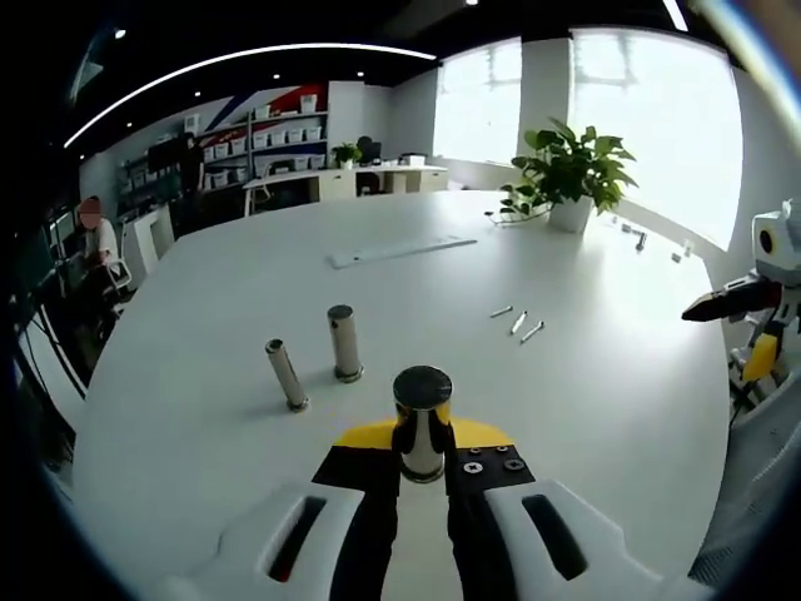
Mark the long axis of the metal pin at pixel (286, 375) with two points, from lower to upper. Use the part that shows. (302, 409) and (271, 340)
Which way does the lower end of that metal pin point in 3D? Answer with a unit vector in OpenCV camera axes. x=0.02, y=0.84, z=0.53
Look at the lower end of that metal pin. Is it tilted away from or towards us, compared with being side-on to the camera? Away.
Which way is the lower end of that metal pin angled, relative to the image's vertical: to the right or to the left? Right.
